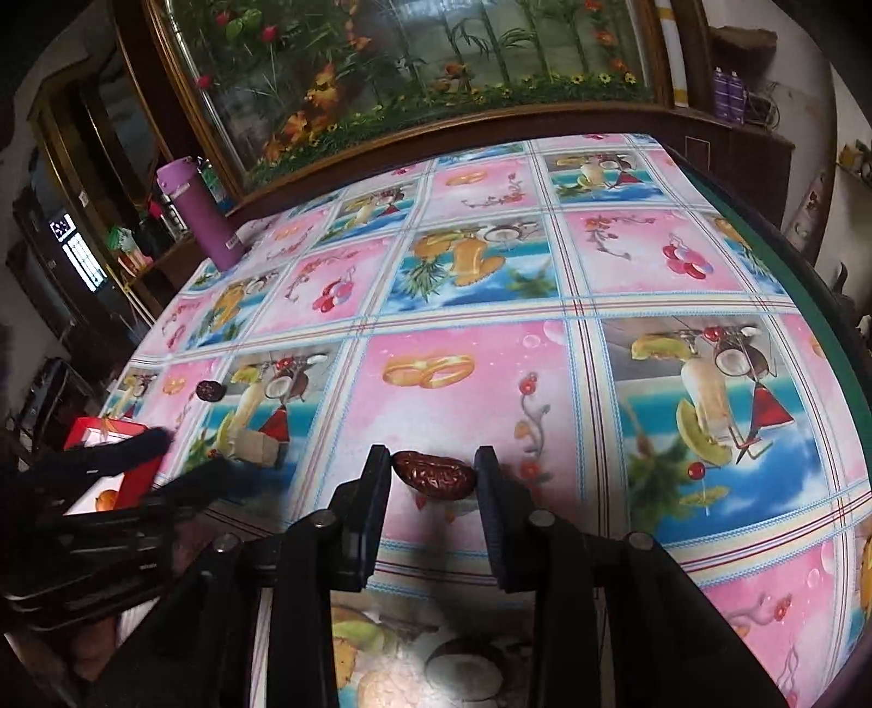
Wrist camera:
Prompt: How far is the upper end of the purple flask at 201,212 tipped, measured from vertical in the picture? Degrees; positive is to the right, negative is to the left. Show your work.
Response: Ends: upper 173,158; lower 233,266
Result: -29

